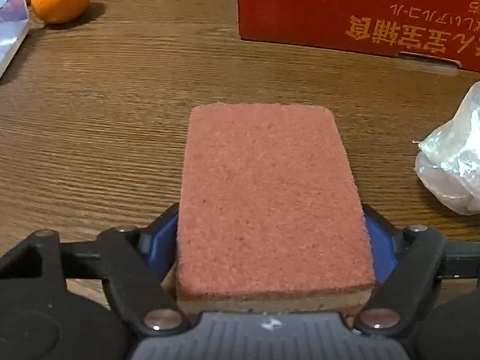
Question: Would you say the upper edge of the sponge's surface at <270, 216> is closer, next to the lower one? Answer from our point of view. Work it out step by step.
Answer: Normal (right, down, forward): (-0.02, -0.64, -0.77)
Result: no

